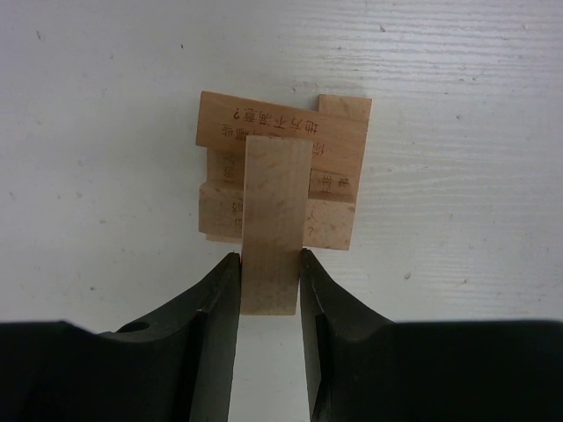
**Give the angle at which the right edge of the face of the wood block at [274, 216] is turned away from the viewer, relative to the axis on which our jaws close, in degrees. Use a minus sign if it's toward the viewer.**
4

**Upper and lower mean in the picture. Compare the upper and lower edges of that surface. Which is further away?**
Lower

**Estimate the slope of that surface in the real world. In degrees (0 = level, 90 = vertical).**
9°

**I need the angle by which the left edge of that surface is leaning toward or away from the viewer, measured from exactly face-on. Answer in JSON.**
{"direction": "toward", "degrees": 2}

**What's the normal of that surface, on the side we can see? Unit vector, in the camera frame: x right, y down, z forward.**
(0.05, 0.26, -0.96)

